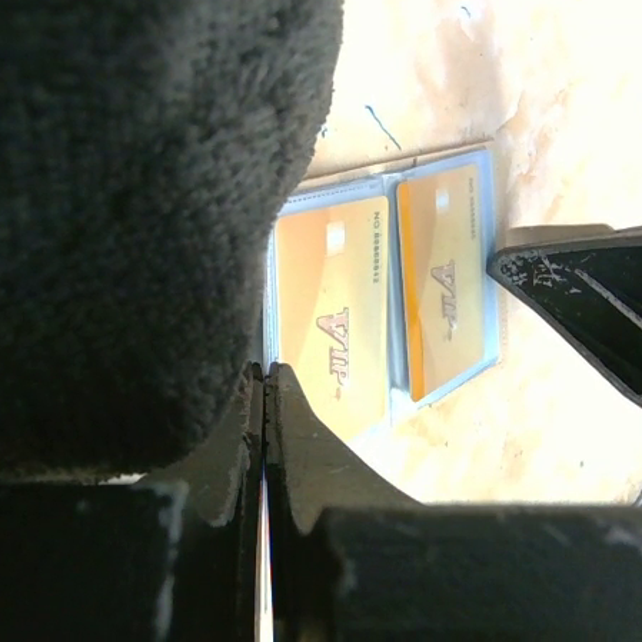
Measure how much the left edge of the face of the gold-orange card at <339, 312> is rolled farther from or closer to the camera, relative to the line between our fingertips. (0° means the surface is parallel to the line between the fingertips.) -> 40 degrees closer
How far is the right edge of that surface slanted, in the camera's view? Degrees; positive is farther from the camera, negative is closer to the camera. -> 47
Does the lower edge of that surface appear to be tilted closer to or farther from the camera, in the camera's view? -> farther
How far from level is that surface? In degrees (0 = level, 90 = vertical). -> 3 degrees
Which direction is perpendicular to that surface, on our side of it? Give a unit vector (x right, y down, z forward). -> (0.71, 0.14, -0.69)
